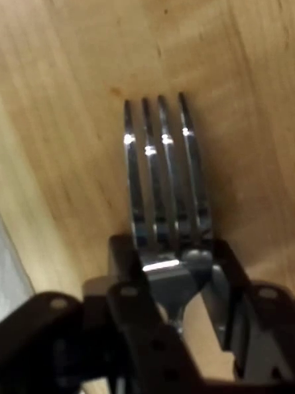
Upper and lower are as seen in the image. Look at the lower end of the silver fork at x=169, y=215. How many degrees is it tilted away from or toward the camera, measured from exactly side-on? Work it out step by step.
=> Ends: lower x=182, y=333; upper x=157, y=96
Axis, upper to lower (right, down, forward): (0.10, 0.99, -0.13)
Result: 6 degrees toward
